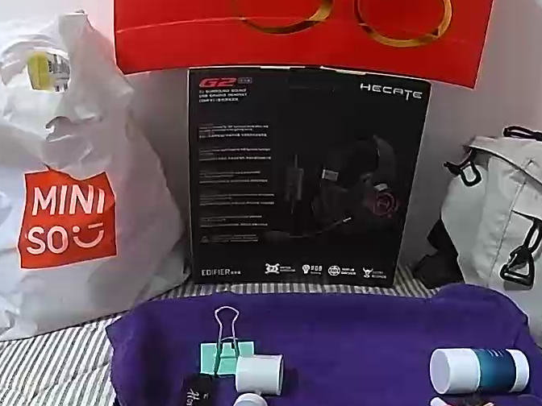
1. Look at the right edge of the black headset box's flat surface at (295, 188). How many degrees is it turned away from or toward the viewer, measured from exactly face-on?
away from the viewer by 3°
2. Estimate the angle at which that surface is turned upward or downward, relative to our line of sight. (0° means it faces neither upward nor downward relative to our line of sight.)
downward by 16°
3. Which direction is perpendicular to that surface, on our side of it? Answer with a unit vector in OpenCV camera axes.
(0.01, 0.31, -0.95)
